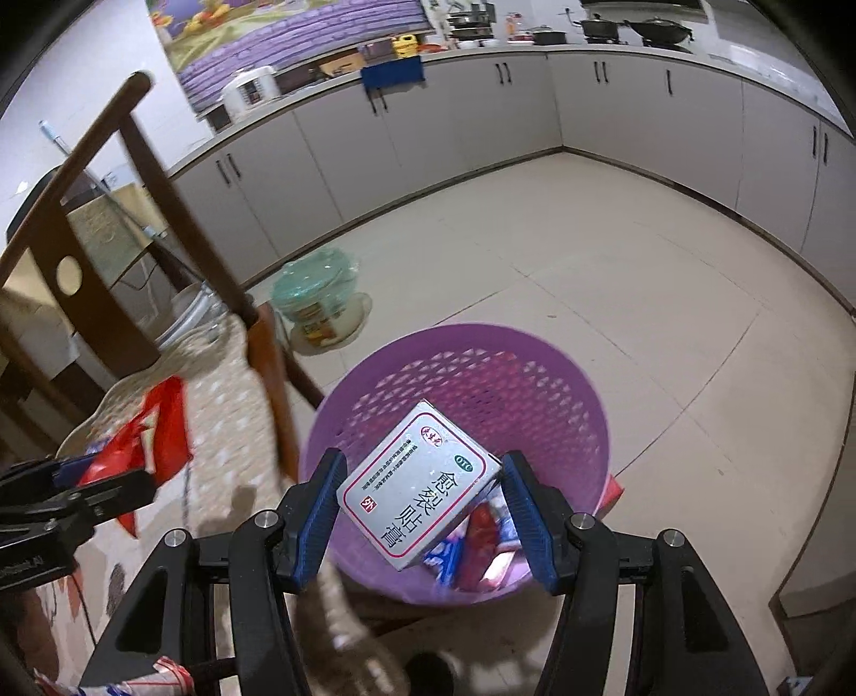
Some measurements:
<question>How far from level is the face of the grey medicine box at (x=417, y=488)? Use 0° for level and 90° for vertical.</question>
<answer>19 deg.</answer>
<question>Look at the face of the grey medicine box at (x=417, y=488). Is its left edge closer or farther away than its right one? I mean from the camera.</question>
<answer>Farther away.</answer>
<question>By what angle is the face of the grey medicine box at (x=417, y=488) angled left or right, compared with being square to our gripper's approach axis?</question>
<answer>15 deg left.</answer>
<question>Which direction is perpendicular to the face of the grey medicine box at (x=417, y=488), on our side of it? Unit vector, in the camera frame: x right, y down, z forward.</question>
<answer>(-0.19, -0.41, -0.89)</answer>
